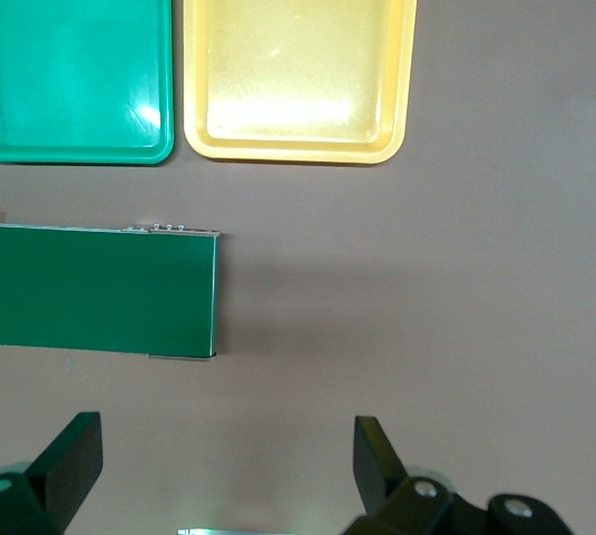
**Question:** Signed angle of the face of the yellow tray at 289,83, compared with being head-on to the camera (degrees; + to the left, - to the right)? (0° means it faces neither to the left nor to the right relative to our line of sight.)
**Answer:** -2

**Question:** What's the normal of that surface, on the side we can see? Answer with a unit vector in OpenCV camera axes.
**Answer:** [0.06, 0.21, -0.98]

